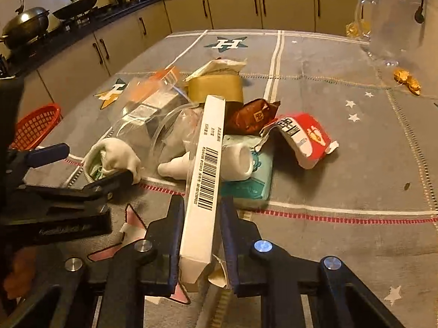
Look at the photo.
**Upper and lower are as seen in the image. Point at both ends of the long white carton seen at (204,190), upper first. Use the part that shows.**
(215,96) and (192,284)

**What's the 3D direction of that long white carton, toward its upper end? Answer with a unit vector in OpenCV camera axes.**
(0.07, -0.80, 0.60)

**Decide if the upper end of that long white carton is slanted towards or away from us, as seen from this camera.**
Away

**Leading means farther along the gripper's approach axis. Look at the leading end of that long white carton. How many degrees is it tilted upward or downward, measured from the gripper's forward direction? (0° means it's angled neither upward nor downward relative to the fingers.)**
Up by 33°

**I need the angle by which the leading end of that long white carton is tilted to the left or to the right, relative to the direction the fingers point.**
Right by 8°

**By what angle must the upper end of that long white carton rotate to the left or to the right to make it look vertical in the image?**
Turn it left by 7°

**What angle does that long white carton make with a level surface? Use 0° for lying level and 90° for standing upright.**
4°

